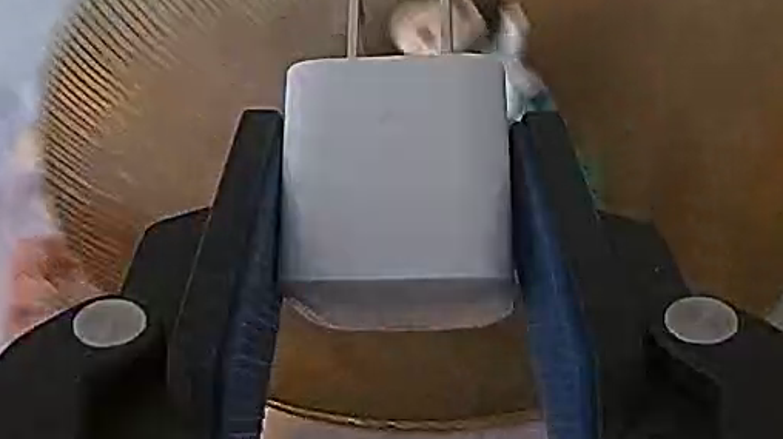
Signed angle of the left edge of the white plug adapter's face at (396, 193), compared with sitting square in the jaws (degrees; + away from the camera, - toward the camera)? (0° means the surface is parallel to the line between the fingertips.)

3

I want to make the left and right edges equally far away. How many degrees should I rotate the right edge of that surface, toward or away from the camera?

turn it 3° away from the camera

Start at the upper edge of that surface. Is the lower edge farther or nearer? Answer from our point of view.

nearer

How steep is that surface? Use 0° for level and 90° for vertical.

15°

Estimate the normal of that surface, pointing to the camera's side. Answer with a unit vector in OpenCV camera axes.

x=-0.05, y=-0.38, z=-0.92

